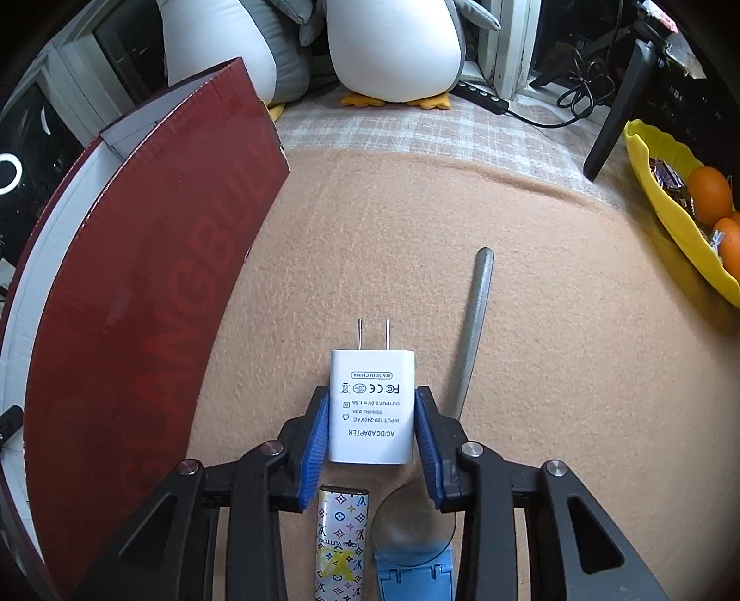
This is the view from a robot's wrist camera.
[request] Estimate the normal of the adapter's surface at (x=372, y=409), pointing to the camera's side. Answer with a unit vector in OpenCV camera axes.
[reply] [-0.06, -0.32, -0.95]
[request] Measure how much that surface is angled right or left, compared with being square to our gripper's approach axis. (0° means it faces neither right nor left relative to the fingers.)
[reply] 4° left
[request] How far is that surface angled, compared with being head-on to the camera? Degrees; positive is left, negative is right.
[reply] 3
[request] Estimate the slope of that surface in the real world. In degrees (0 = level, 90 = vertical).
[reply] 6°
